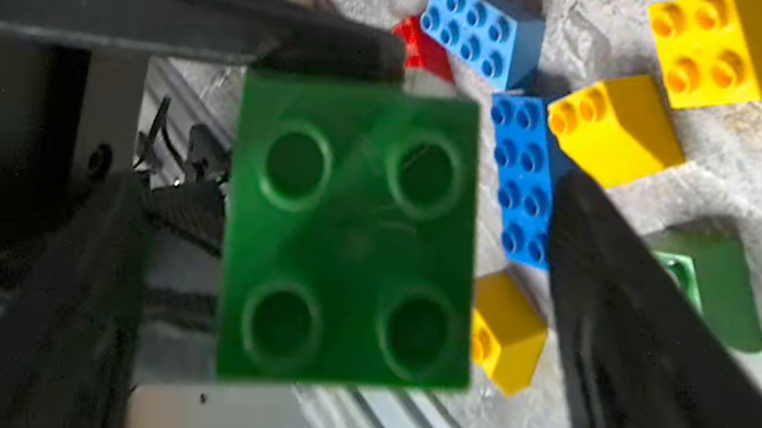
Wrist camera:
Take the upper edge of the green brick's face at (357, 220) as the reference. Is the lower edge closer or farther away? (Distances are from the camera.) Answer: farther away
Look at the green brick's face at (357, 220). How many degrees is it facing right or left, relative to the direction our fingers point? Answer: 2 degrees right
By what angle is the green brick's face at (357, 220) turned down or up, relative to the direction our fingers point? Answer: 39 degrees up
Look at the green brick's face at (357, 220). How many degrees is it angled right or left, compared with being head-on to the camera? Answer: 2 degrees right
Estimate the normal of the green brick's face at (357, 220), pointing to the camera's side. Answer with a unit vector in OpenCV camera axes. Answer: [0.06, 0.27, -0.96]
